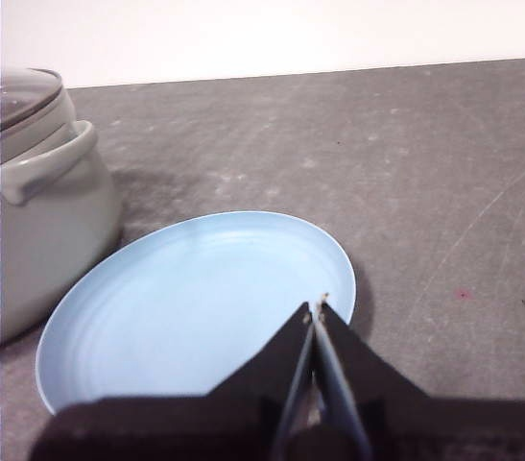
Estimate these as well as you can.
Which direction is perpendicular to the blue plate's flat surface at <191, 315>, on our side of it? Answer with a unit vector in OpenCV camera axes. (-0.19, -0.79, -0.58)
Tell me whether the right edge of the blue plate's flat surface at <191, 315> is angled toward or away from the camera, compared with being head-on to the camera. Toward.
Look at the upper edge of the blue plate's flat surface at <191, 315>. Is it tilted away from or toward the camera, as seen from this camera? Away.
